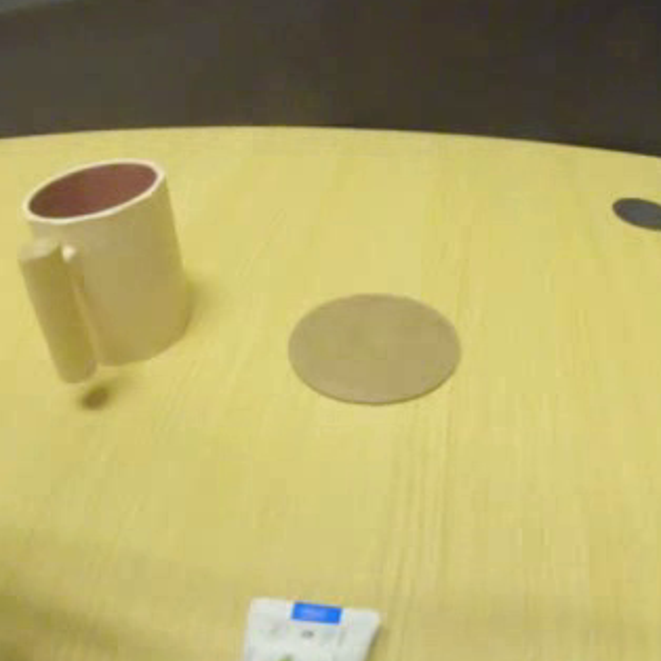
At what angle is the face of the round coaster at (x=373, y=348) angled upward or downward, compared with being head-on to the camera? Up by 48°.
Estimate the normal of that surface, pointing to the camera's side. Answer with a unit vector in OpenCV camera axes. [-0.03, -0.76, -0.65]
